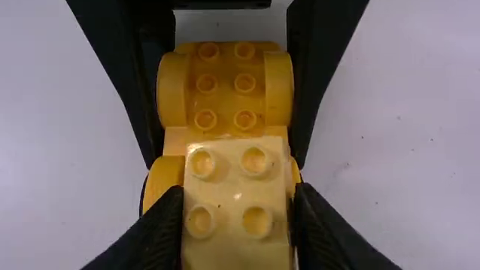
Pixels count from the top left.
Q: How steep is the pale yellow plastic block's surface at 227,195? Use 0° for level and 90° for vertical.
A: 8°.
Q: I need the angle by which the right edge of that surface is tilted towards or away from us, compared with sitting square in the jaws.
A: Towards by 2°.
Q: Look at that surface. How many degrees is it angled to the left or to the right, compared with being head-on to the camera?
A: Left by 5°.
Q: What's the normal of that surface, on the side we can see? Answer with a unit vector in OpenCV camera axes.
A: x=-0.04, y=-0.17, z=-0.98
